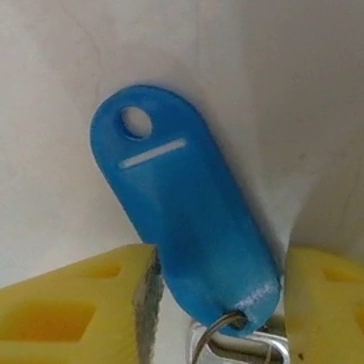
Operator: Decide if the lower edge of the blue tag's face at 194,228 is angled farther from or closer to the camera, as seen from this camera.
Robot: farther
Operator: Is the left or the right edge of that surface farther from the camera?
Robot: left
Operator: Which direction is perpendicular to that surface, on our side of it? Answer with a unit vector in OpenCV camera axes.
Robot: x=-0.25, y=0.48, z=-0.84
